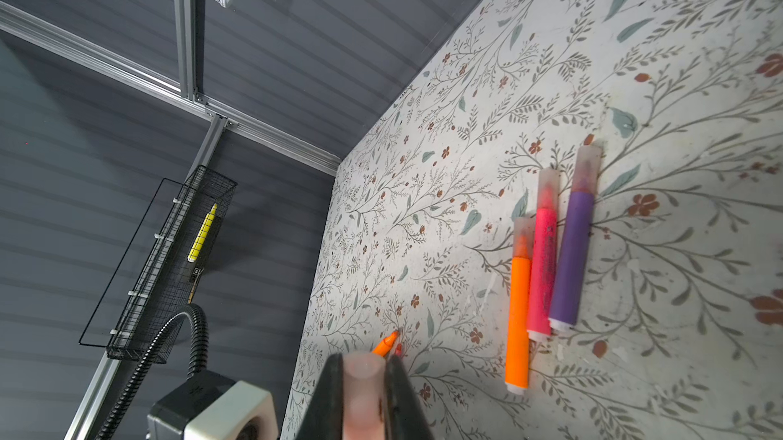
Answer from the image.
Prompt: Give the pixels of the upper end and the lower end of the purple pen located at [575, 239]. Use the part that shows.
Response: [590, 145] and [561, 332]

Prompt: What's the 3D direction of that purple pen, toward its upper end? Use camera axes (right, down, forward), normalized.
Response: (0.27, -0.95, 0.16)

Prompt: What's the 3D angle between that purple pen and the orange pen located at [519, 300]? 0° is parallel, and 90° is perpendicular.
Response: 10°.

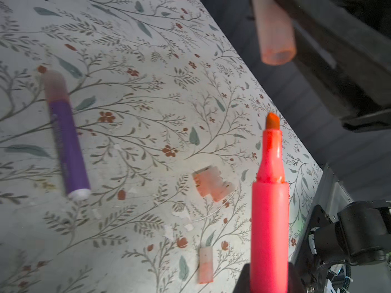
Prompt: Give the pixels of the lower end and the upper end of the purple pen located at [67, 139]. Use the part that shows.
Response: [80, 200] and [51, 70]

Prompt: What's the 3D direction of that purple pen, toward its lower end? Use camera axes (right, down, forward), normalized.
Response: (0.32, 0.84, -0.45)

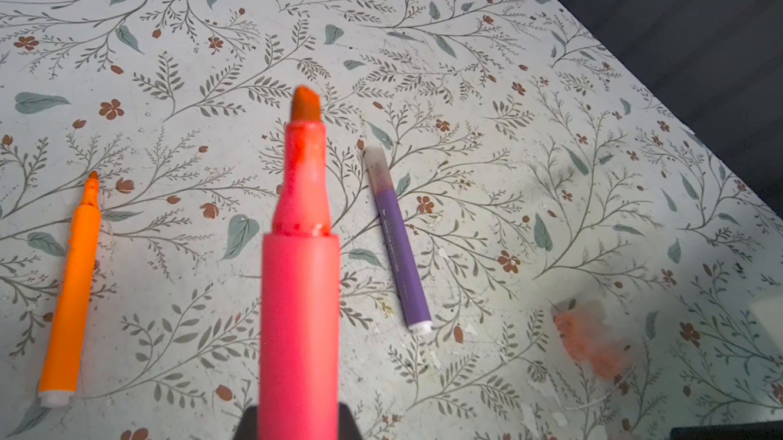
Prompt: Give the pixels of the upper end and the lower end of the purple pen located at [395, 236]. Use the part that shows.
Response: [372, 144] and [421, 333]

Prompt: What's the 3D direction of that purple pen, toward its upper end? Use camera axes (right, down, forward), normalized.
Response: (-0.23, -0.88, 0.40)

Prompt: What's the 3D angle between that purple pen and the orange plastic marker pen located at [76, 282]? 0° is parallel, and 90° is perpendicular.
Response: 2°.

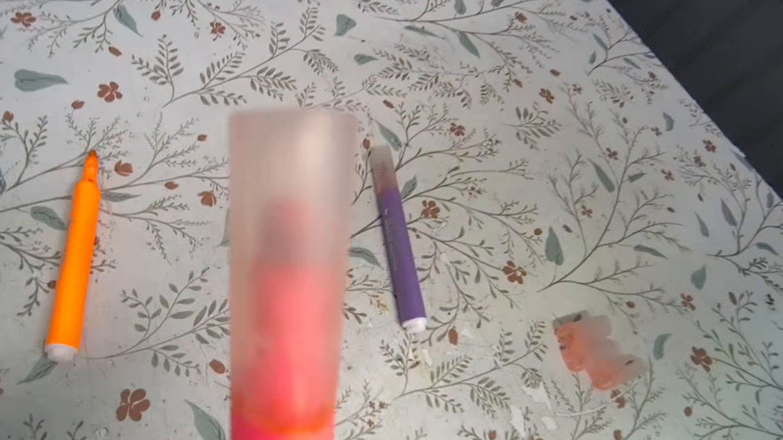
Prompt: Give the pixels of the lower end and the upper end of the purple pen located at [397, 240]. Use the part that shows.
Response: [416, 333] and [378, 145]

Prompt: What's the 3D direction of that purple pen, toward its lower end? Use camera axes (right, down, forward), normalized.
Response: (0.19, 0.85, -0.50)

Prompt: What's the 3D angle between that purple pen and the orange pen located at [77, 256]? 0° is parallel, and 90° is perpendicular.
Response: 2°.

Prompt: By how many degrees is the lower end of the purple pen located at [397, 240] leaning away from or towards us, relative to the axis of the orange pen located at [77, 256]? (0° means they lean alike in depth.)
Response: 0°.

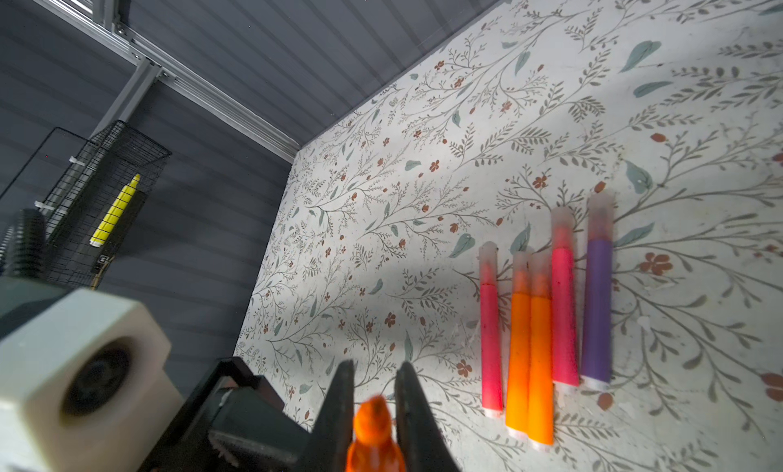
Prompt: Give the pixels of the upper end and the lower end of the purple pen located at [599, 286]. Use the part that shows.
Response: [602, 190] and [595, 390]

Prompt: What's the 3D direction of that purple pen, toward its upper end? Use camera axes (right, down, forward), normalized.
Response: (0.26, -0.92, 0.27)

